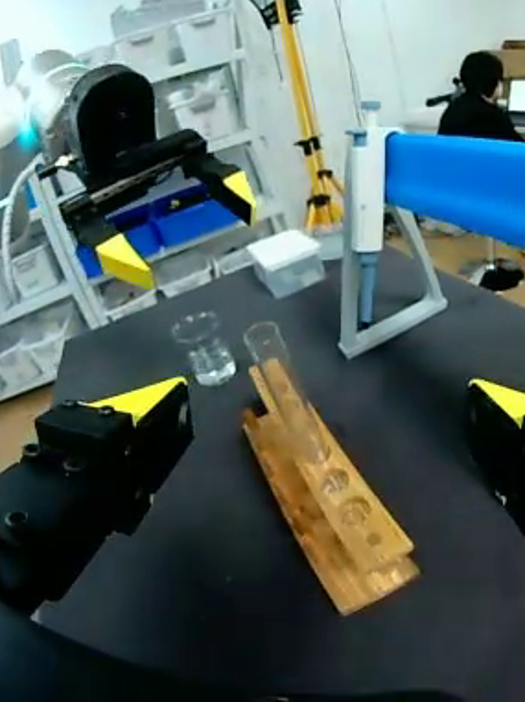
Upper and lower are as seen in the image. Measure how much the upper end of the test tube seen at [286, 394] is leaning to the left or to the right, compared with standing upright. 1 deg left.
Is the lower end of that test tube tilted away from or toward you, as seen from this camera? Away.
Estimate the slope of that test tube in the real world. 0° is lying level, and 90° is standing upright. 89 deg.
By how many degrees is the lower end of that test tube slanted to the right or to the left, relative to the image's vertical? 23 deg right.
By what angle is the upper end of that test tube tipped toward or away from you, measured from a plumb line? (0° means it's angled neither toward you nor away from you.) 0 deg.
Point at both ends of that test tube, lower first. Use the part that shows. [318, 463] and [257, 323]
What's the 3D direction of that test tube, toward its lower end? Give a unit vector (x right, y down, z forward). [0.31, 0.76, 0.58]
